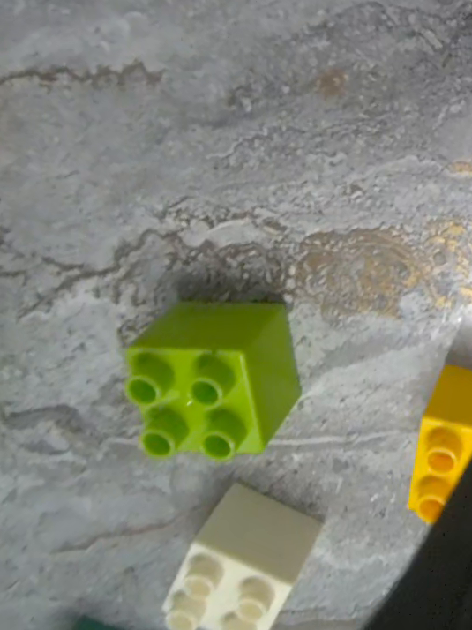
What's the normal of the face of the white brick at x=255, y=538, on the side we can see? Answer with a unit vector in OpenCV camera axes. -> x=0.21, y=-0.66, z=-0.72
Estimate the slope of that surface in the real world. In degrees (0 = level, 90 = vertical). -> 90 degrees
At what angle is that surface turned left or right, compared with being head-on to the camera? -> right by 14 degrees
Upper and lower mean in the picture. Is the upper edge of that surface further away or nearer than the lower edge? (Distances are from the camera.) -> further away
